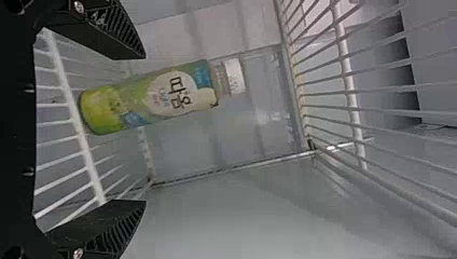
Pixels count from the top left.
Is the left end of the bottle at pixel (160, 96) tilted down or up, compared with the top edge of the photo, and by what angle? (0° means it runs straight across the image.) 14° down
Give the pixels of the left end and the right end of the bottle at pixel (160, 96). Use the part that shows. (82, 115) and (227, 79)
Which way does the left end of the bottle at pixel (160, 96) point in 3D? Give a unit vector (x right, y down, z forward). [-0.97, 0.24, 0.03]
